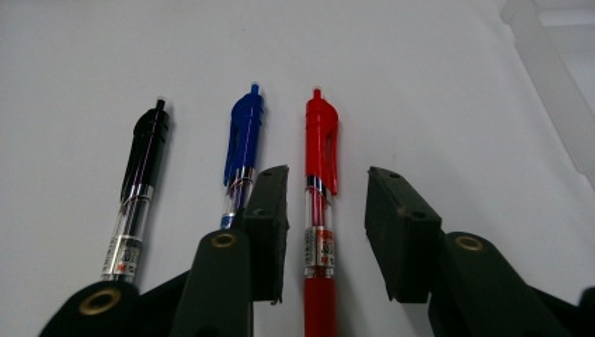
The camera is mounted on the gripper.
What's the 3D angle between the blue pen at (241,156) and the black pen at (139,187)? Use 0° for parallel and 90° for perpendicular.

4 degrees

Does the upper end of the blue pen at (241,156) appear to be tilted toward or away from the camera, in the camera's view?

away

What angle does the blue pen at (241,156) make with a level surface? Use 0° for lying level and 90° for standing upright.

1 degree

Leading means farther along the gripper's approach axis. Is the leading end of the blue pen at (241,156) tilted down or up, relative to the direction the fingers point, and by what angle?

up by 44 degrees

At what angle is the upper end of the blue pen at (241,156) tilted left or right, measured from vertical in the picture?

right by 7 degrees

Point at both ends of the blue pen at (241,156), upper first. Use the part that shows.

(250,83) and (231,229)

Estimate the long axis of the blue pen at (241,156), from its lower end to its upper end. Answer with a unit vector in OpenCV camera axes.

(0.02, -0.88, 0.47)

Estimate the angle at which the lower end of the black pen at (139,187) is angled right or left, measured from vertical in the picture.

left by 13 degrees

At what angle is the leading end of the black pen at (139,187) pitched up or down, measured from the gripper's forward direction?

up by 43 degrees

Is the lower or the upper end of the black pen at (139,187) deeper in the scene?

upper

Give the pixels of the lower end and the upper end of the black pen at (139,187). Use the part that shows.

(118,282) and (158,99)

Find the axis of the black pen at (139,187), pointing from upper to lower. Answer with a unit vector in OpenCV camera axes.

(0.05, 0.88, -0.48)

